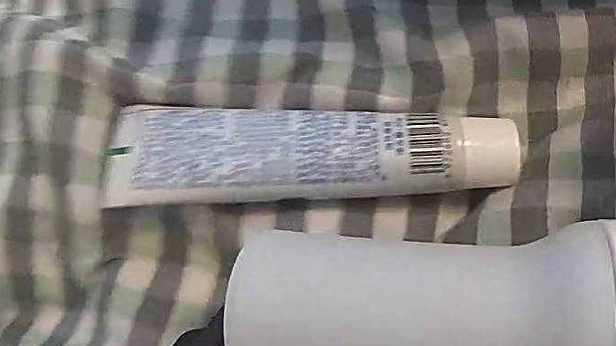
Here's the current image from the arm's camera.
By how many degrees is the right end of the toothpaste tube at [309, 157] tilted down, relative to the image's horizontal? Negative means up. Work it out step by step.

Ends: right [522, 154]; left [99, 155]
Result: 0

